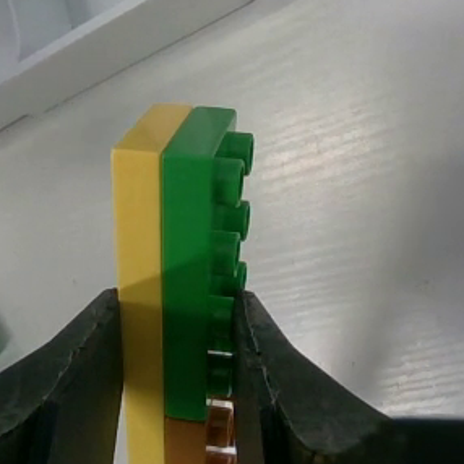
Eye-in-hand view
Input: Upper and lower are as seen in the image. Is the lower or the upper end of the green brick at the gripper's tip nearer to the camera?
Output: upper
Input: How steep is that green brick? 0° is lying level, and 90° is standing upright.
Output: 12 deg
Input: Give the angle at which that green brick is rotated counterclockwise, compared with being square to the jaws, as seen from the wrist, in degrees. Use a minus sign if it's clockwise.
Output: -4
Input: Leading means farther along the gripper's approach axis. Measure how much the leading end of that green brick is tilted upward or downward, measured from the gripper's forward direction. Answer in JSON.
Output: {"direction": "up", "degrees": 60}
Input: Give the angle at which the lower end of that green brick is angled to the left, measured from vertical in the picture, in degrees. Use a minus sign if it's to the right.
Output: 3
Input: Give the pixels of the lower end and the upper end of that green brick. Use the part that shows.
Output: (194, 420) and (212, 108)
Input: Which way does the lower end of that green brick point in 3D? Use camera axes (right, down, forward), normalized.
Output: [-0.07, 0.93, 0.35]
